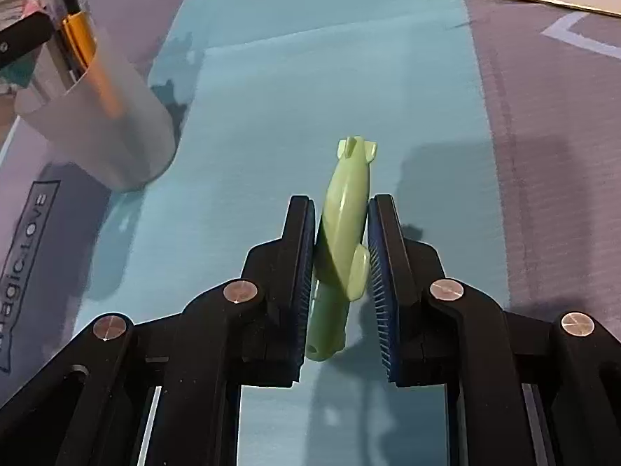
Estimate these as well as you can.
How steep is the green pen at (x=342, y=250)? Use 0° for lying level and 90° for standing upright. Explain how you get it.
Ends: lower (x=325, y=362); upper (x=358, y=136)
Axis, upper to lower (right, down, forward): [-0.15, 0.99, 0.01]
Up: [-0.29, -0.34, -0.89]
Result: 18°
